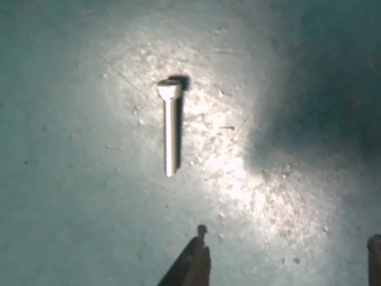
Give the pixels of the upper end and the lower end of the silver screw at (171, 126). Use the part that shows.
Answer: (170, 78) and (172, 176)
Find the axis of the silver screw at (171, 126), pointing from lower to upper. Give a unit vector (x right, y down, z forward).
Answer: x=-0.02, y=-0.88, z=-0.47
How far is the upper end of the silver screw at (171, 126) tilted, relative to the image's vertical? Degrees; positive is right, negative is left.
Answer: -1
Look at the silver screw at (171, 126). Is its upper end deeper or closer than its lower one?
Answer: closer
